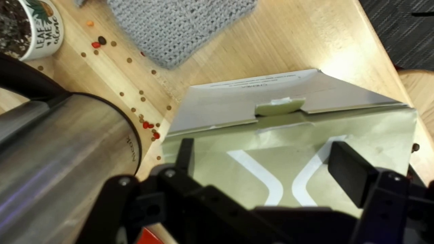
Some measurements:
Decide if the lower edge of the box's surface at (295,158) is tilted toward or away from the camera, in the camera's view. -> Away from the camera.
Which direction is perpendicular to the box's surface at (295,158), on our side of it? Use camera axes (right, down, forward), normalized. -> x=-0.01, y=0.37, z=-0.93
